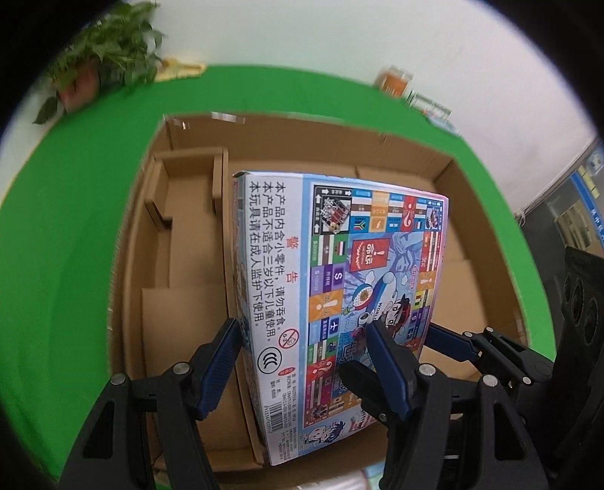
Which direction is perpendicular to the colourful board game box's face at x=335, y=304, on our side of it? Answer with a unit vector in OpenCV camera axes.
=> x=0.41, y=0.15, z=-0.90
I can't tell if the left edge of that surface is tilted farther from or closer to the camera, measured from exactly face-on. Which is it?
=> closer to the camera
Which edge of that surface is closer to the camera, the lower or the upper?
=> the upper edge
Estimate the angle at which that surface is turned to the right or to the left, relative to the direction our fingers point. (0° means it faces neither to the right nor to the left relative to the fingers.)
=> to the right by 24 degrees
